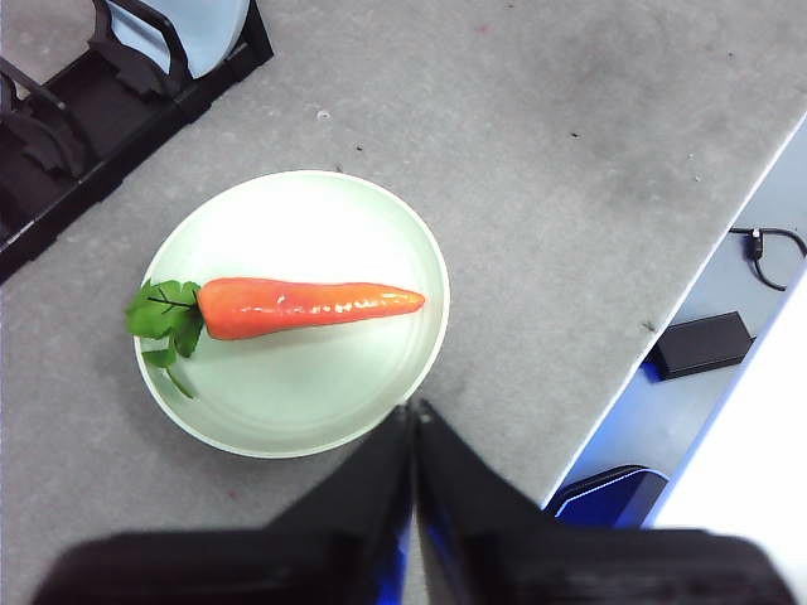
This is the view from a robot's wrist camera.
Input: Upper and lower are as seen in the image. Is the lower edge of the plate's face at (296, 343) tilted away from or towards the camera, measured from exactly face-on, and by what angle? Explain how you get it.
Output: Normal (right, down, forward): (-0.08, -0.39, -0.92)
Result: 19 degrees towards
